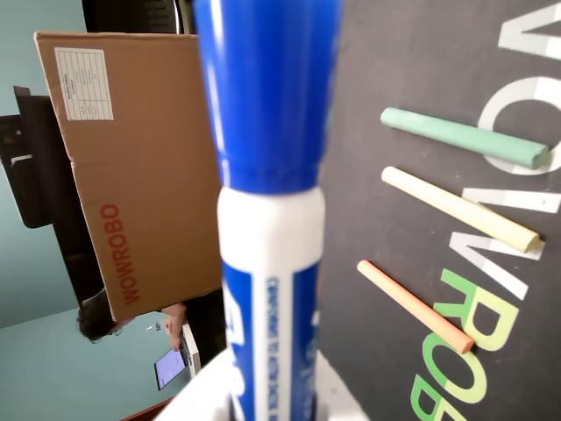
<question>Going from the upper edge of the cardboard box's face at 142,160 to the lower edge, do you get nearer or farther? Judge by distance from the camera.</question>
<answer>farther</answer>
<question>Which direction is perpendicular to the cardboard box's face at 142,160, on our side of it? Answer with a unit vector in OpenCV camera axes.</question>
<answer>(0.42, 0.37, -0.83)</answer>
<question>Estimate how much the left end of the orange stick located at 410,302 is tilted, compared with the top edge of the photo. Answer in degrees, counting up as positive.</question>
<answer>39</answer>
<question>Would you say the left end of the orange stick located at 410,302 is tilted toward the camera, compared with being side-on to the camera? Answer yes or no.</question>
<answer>no</answer>
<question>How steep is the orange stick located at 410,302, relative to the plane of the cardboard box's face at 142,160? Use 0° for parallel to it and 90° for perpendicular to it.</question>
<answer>85 deg</answer>
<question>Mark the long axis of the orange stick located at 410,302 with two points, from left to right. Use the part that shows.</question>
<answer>359,262 and 469,349</answer>
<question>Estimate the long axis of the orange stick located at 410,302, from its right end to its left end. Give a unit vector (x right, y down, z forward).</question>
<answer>(-0.48, -0.41, 0.78)</answer>
